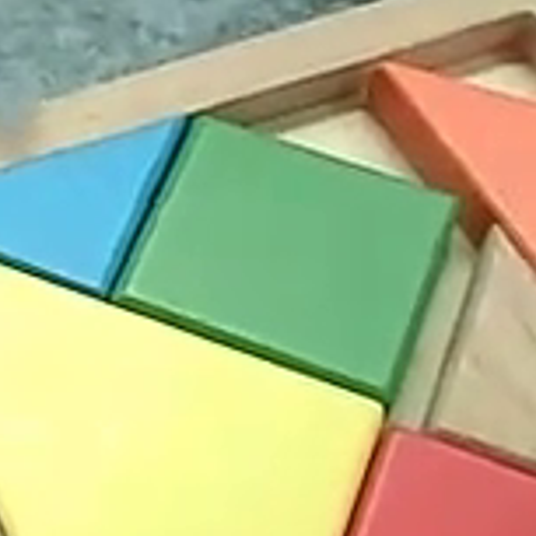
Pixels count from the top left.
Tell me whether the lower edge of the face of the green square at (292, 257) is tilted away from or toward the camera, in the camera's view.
toward the camera
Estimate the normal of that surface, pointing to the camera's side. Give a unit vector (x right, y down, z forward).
x=0.17, y=-0.58, z=-0.80
